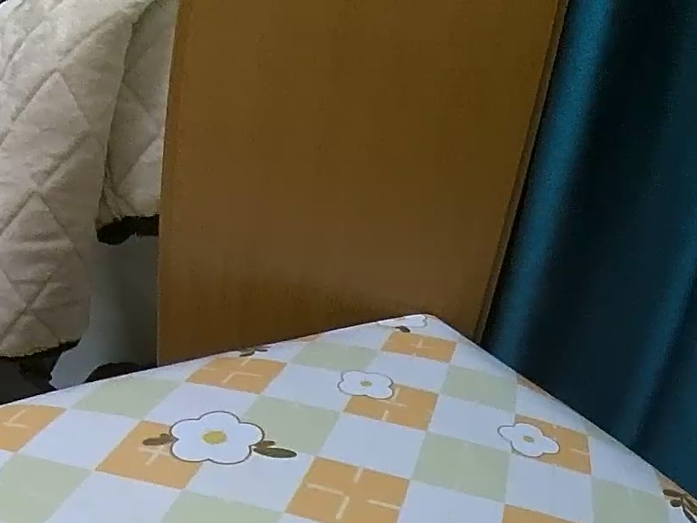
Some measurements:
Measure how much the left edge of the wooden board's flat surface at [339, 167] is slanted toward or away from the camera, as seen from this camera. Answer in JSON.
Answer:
{"direction": "toward", "degrees": 3}
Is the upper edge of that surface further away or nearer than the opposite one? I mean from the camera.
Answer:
nearer
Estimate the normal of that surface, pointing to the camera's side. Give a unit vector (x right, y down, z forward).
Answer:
x=0.06, y=0.31, z=-0.95
